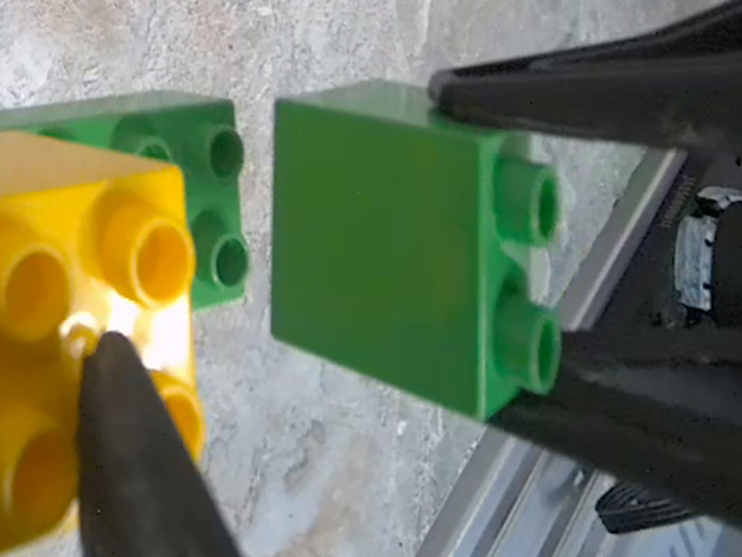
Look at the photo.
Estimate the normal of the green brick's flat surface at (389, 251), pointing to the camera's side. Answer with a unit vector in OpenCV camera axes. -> [-0.54, 0.22, -0.82]
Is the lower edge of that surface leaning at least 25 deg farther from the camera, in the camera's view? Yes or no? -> No
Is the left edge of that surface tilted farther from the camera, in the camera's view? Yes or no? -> Yes
